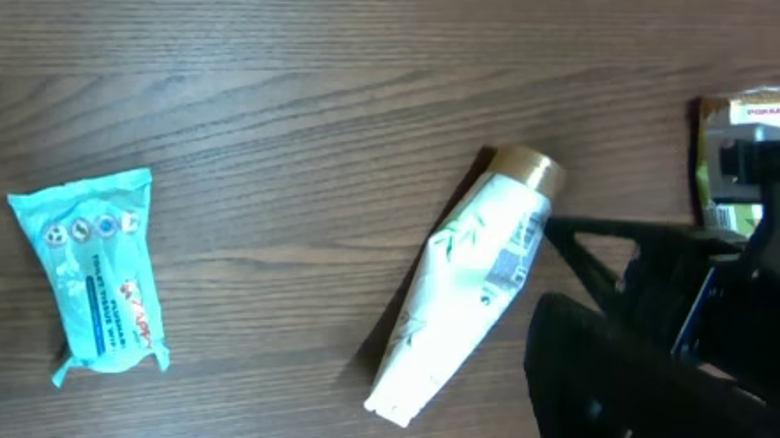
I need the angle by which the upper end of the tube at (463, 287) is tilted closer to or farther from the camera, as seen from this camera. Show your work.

Ends: upper (537, 153); lower (387, 424)
Axis, lower to upper (right, down, forward): (0.49, -0.87, 0.08)
Result: 2 deg farther

